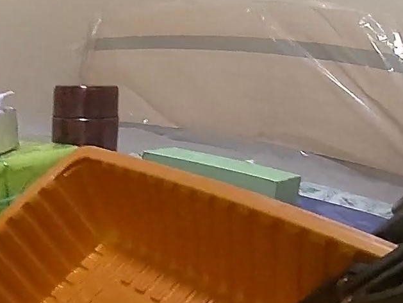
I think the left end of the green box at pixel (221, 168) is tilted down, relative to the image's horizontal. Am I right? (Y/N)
N
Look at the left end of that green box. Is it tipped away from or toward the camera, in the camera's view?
Away from the camera.
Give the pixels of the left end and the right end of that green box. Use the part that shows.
(143, 149) and (299, 191)
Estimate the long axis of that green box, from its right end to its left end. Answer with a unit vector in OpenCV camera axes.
[-0.84, -0.20, 0.51]
